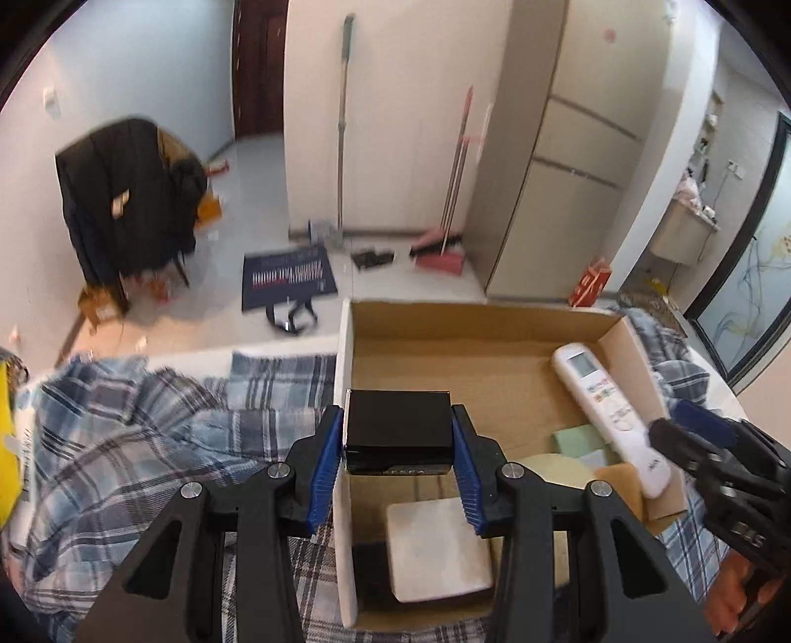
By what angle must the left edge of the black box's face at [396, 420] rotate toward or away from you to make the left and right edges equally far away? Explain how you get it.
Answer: Normal (right, down, forward): [0.05, -0.75, -0.66]
Result: Turn it away from me by 3 deg.
